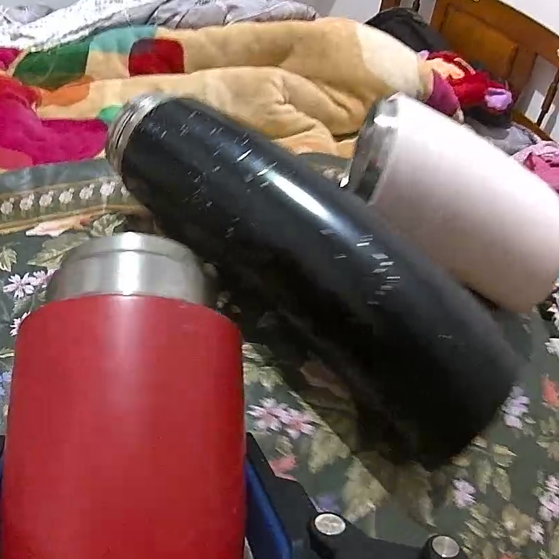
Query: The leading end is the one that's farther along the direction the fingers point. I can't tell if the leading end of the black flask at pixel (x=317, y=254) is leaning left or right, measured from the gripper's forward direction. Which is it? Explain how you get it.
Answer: Ends: left (x=118, y=115); right (x=486, y=426)
Axis, right to left (right, down, forward): x=-0.74, y=-0.63, z=0.25
Fingers: x=-0.37, y=-0.13, z=0.92
Result: Left.
